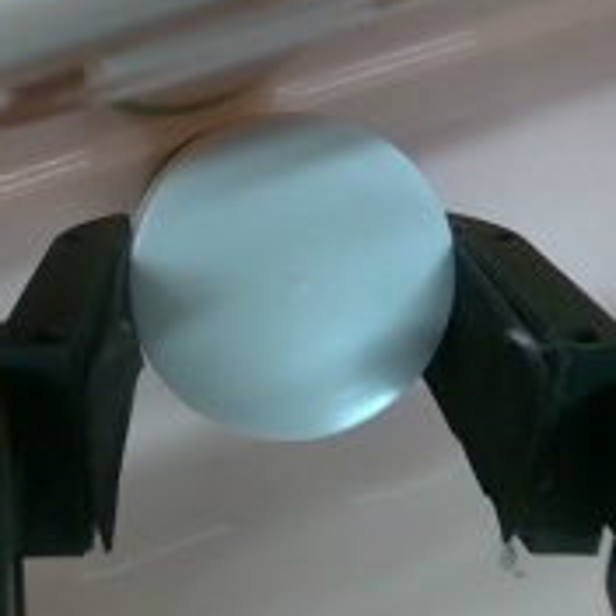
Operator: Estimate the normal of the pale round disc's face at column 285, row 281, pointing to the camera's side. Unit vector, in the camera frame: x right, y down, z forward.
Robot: [0.14, 0.19, -0.97]
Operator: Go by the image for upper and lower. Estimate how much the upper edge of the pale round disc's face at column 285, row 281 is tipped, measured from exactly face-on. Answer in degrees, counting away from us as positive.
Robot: -9
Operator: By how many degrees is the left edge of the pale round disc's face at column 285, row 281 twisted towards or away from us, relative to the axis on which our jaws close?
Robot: 1 degree towards
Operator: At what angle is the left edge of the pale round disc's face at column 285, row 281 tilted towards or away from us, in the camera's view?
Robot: 7 degrees towards
